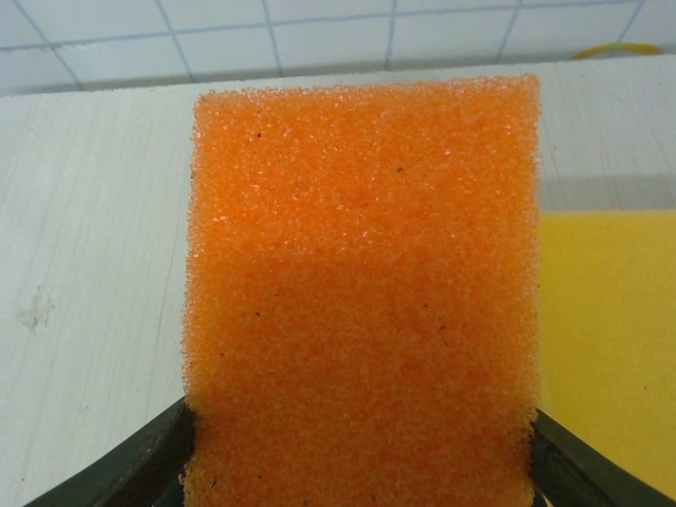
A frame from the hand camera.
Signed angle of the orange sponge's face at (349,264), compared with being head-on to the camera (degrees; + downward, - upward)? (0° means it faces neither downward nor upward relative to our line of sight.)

-3

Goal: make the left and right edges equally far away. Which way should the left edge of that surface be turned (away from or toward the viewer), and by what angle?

turn it 10 deg toward the viewer

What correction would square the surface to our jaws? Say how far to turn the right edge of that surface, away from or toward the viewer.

turn it 9 deg away from the viewer

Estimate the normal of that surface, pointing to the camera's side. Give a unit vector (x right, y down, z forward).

(-0.19, -0.08, -0.98)

